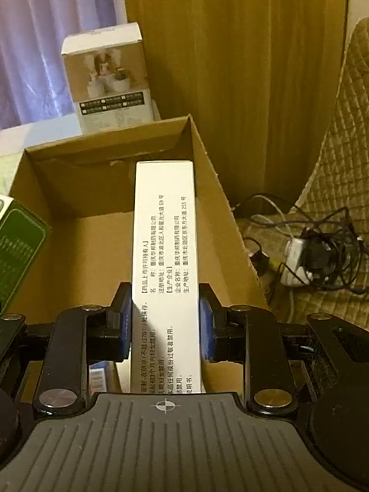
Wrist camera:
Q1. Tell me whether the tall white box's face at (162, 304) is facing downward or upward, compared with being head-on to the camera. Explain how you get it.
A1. Normal (right, down, forward): x=0.03, y=-0.36, z=-0.93
Result: Up.

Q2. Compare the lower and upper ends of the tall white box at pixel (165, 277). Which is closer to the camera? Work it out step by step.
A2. Ends: upper (165, 160); lower (164, 394)
Axis, lower to upper (right, down, forward): x=-0.02, y=-0.93, z=0.37
Result: Lower.

